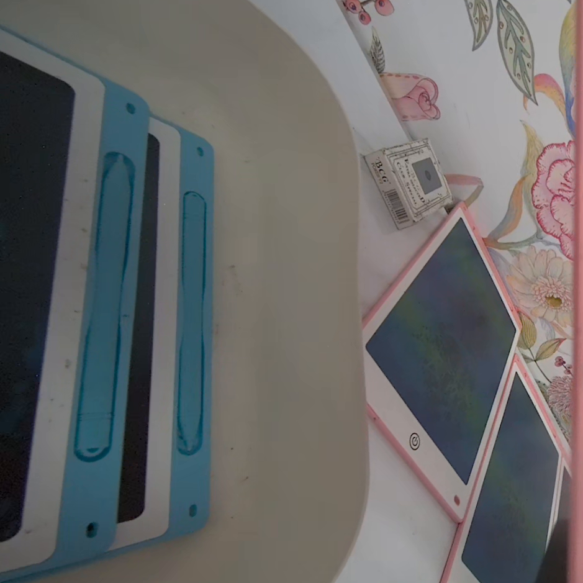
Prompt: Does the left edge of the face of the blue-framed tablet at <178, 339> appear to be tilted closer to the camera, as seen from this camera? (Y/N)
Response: Y

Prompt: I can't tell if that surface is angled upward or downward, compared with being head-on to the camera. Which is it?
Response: upward

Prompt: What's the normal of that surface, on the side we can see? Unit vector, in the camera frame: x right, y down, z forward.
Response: (0.74, -0.21, -0.64)

